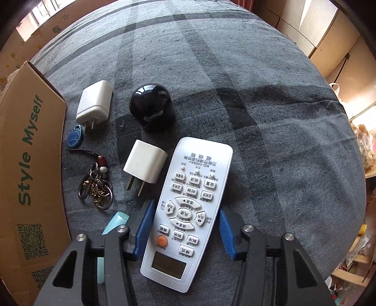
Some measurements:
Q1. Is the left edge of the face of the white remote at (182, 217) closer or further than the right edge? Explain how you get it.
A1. Normal (right, down, forward): (-0.21, -0.28, -0.94)
Result: further

